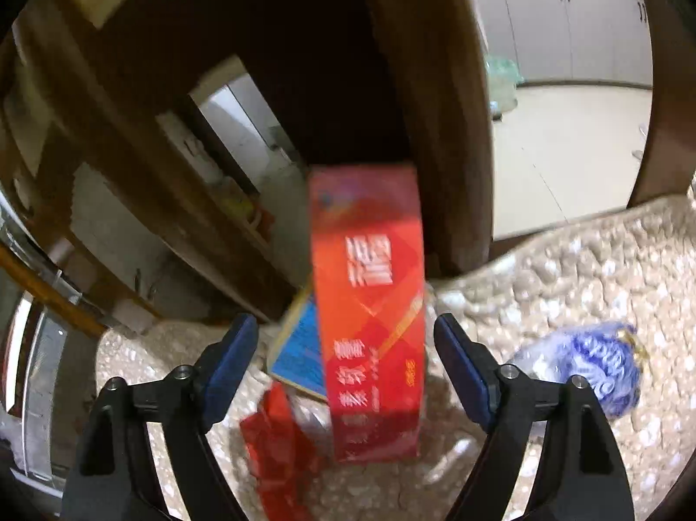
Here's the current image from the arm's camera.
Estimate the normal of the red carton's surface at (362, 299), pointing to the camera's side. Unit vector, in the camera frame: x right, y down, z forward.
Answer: (-0.03, 0.06, -1.00)
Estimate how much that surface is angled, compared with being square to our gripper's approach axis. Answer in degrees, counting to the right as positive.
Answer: -3
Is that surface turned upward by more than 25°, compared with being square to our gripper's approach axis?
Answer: Nope.
